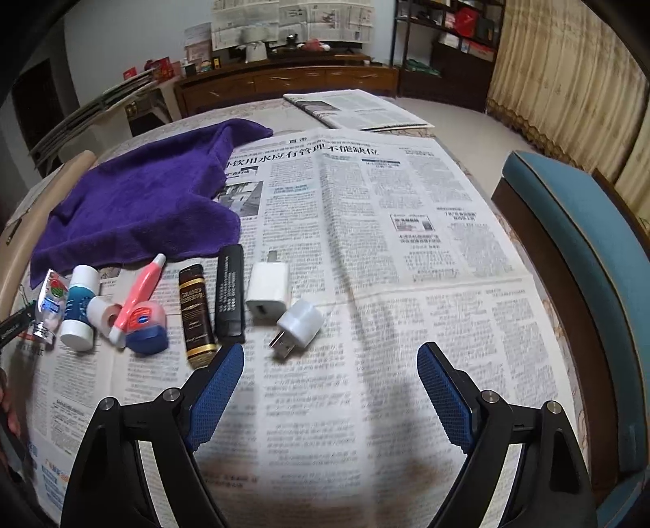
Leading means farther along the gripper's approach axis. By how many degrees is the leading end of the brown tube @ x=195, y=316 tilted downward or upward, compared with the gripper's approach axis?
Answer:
42° upward
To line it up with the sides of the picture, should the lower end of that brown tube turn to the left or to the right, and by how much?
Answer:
turn it 7° to the left
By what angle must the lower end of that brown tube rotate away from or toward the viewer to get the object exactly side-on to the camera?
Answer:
turn it 32° away from the viewer
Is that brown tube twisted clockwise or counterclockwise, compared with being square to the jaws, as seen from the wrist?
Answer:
counterclockwise
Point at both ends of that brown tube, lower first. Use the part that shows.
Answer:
x=204, y=368 and x=191, y=264
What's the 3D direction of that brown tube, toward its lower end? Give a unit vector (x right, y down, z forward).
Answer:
[0.37, 0.75, -0.56]
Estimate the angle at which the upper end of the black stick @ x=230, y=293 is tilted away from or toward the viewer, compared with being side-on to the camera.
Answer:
33° away from the viewer
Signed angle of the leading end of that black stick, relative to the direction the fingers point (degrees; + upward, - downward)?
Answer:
42
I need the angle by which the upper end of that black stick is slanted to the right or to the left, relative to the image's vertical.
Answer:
1° to the right
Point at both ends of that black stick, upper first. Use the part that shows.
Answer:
x=232, y=244 and x=230, y=343
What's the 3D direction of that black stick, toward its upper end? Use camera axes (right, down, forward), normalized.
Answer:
[-0.19, -0.79, 0.58]
